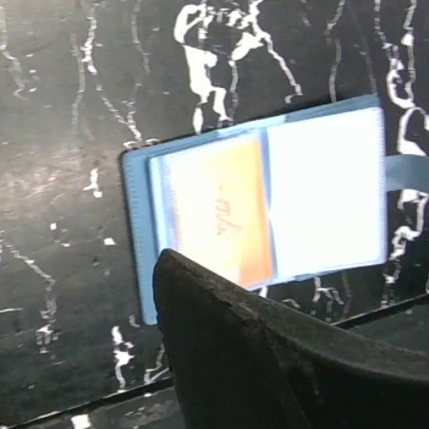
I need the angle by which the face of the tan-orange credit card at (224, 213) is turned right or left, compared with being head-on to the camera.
38 degrees right.
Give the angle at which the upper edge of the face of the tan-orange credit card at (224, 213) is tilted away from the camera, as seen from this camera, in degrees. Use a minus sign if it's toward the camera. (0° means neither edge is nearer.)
-16
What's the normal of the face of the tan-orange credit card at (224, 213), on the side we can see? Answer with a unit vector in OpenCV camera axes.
(0.58, 0.23, -0.78)
